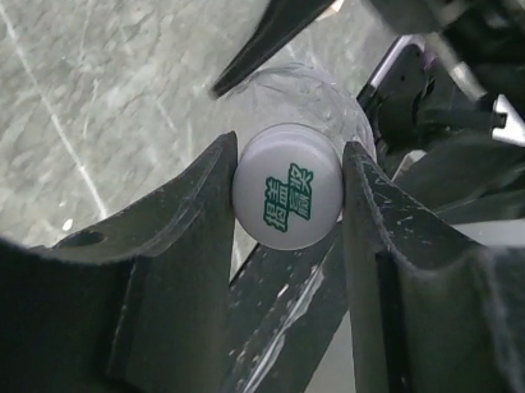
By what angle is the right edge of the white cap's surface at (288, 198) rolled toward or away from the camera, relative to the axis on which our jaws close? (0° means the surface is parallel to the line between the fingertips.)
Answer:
4 degrees away.
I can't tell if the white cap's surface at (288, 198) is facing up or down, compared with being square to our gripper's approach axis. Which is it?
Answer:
Up.
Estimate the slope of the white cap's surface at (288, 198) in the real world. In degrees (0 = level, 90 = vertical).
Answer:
35 degrees.
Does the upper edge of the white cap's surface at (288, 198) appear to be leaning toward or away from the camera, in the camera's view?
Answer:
Toward.
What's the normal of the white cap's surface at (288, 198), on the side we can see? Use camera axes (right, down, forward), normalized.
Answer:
x=-0.04, y=0.35, z=-0.94
